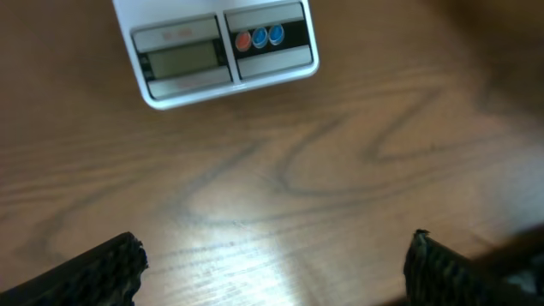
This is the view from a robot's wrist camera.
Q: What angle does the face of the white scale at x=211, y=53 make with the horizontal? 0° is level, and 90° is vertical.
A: 7°.
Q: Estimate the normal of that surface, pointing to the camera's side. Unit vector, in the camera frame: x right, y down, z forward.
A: [0.20, 0.15, -0.97]
